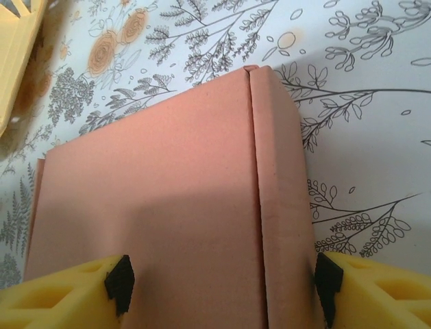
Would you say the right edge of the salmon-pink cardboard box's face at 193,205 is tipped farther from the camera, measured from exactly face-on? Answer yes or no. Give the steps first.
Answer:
Normal (right, down, forward): [-0.53, -0.18, -0.83]
Result: no
